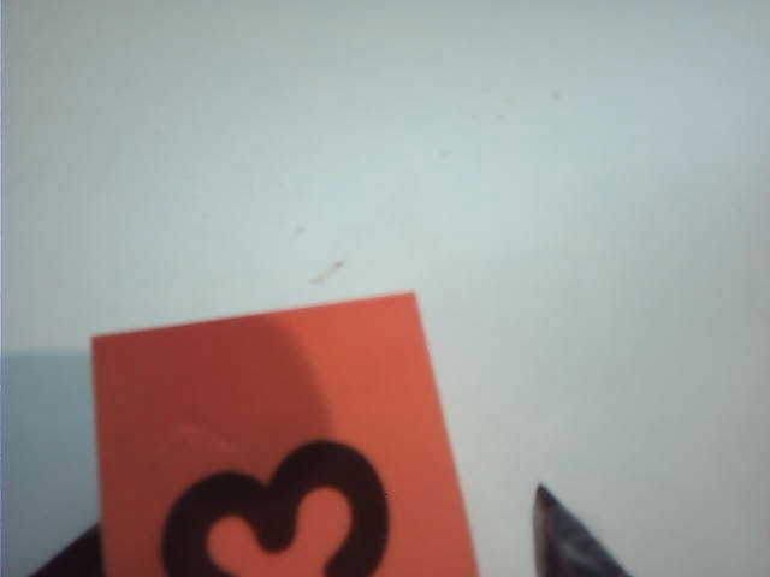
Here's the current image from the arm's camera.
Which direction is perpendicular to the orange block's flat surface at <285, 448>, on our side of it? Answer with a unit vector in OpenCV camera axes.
[0.16, -0.31, -0.94]
